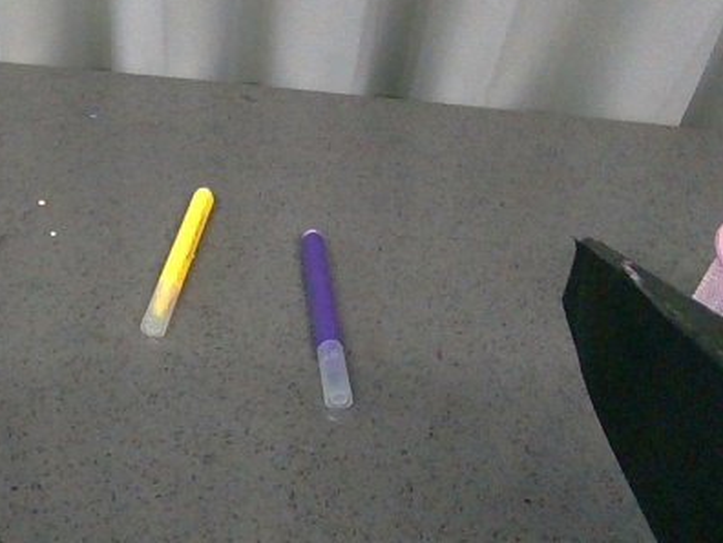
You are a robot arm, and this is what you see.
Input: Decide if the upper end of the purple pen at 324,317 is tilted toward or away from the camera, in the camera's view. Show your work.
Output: Ends: upper 310,230; lower 339,408
Axis, lower to upper (right, down, forward): (-0.15, -0.71, 0.69)
Result: Away
